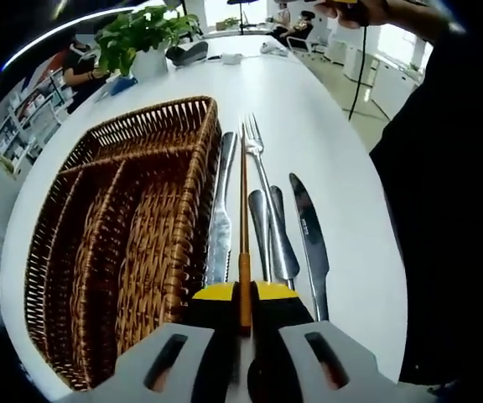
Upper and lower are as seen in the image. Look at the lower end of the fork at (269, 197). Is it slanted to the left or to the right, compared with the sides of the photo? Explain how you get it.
Ends: lower (288, 279); upper (244, 116)
Result: Right.
